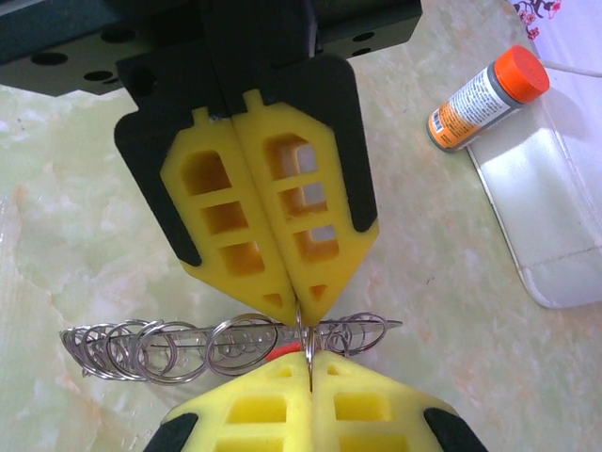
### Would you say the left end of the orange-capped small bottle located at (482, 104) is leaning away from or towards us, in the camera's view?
Away

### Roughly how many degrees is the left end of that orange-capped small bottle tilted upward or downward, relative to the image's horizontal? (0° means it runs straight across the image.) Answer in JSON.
{"direction": "down", "degrees": 38}

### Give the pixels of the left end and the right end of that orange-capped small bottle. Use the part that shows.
(433, 141) and (539, 60)

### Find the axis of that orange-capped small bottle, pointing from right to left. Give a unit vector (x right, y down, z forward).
(-0.43, 0.37, 0.82)

